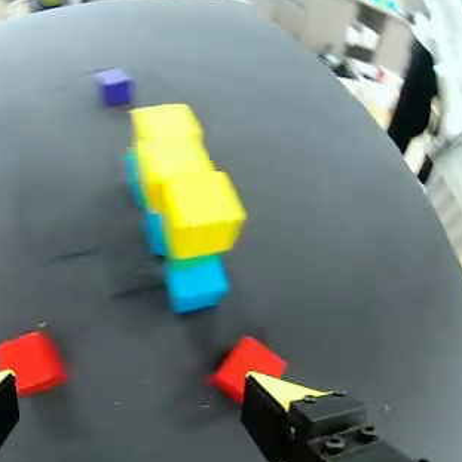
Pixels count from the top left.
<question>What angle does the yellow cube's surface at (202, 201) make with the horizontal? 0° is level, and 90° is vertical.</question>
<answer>0 degrees.</answer>
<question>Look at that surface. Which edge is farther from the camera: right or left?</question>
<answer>Right.</answer>
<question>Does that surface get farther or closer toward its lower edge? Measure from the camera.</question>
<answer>Closer.</answer>
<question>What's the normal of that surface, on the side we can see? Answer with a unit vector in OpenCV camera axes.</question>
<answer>[0.24, -0.53, -0.81]</answer>
